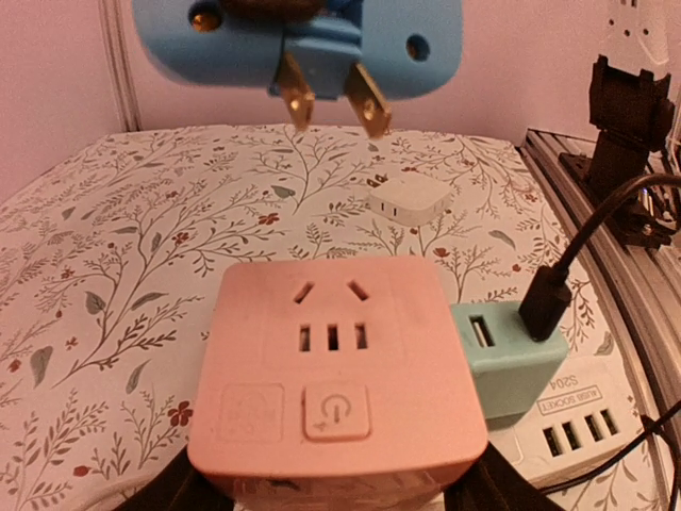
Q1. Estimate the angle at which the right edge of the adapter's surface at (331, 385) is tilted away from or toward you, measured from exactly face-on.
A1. 2 degrees toward me.

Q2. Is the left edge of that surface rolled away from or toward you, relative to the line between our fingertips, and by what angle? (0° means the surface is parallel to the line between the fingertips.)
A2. 1 degree away from me.

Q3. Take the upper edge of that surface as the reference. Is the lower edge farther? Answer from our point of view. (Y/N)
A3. N

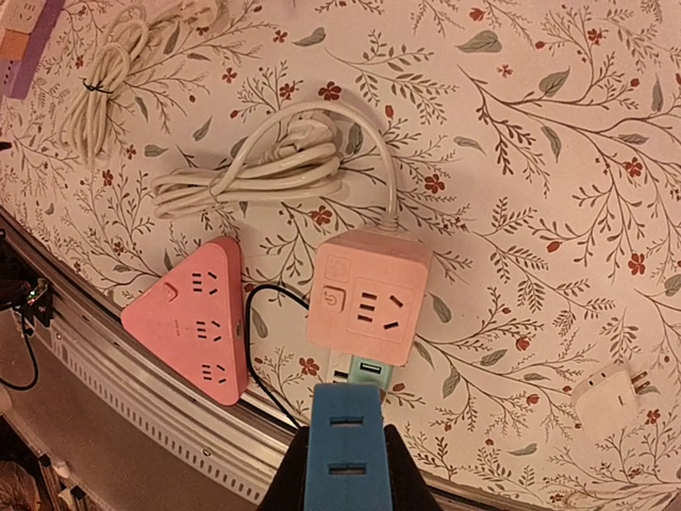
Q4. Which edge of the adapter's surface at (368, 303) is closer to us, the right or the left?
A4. The right edge.

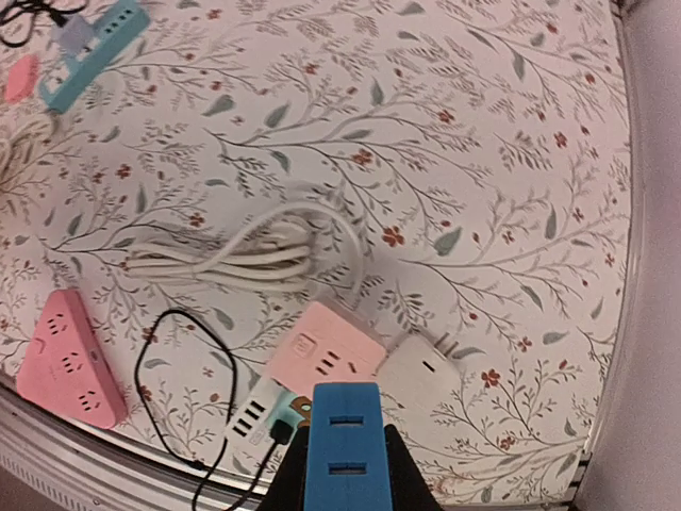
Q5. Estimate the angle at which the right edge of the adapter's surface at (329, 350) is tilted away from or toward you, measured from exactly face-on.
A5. 3 degrees toward me.

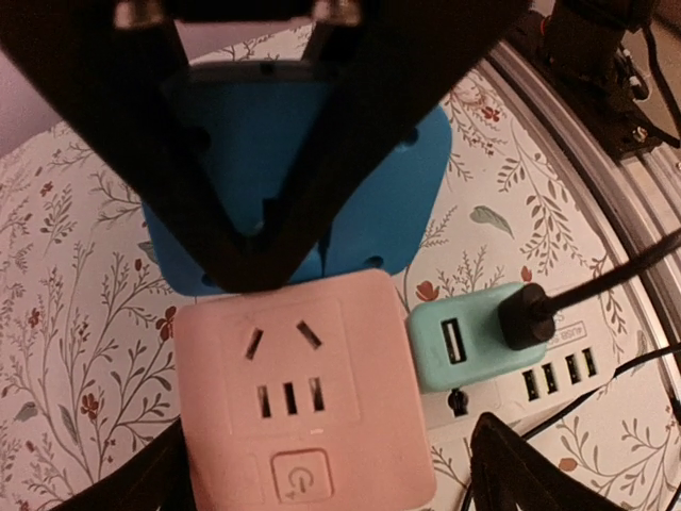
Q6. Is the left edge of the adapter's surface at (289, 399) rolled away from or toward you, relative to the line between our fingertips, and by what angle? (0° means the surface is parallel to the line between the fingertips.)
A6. 4 degrees away from me.

